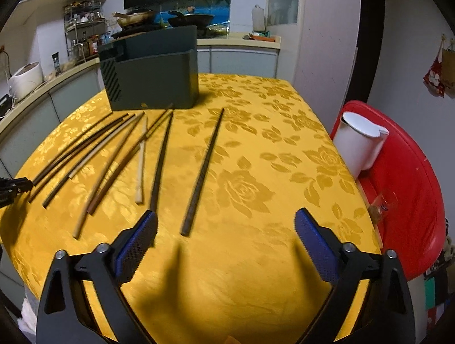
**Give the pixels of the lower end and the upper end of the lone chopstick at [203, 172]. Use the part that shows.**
[185, 236] and [223, 108]

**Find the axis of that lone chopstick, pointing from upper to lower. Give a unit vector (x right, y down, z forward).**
x=-0.12, y=0.71, z=-0.70

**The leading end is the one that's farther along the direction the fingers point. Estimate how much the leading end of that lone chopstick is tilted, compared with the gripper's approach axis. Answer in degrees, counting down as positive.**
-28

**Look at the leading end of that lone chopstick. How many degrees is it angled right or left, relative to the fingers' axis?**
8° right

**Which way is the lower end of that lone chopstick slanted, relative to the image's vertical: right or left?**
left

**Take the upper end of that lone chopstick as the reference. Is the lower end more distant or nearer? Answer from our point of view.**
nearer

